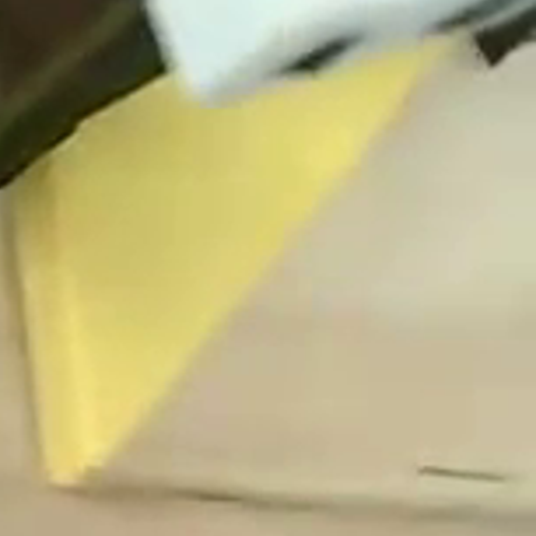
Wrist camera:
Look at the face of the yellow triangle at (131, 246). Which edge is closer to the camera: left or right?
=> Right.
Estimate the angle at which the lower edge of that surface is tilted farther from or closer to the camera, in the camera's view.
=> Farther by 2°.
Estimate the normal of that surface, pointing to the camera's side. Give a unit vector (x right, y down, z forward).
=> x=-0.77, y=0.02, z=-0.63
